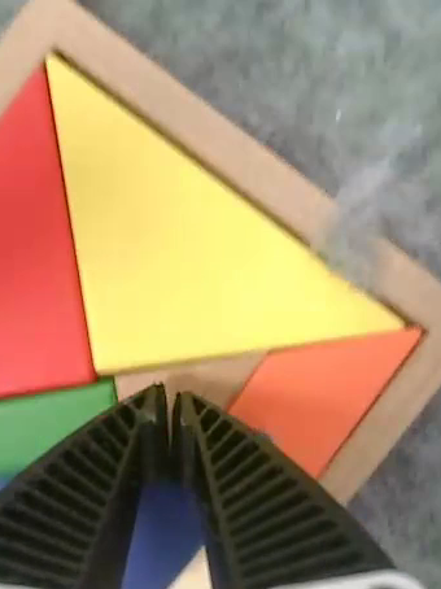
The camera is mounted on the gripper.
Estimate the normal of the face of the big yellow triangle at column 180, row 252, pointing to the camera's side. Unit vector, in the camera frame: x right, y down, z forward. x=0.05, y=0.03, z=-1.00
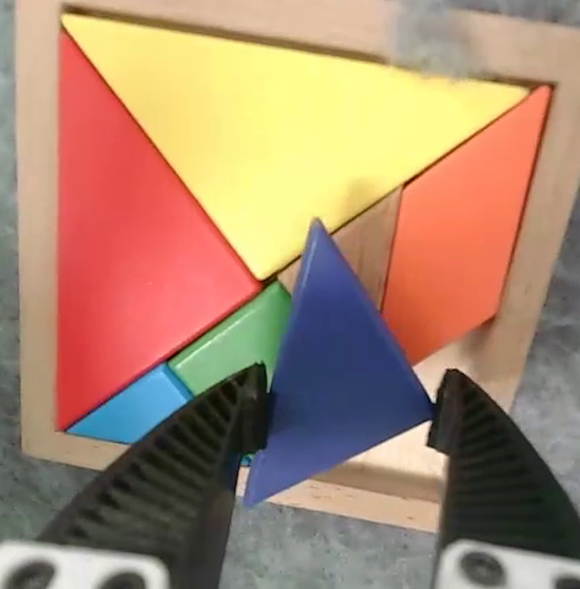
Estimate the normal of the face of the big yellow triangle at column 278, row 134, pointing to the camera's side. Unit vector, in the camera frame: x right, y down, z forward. x=-0.15, y=0.27, z=-0.95
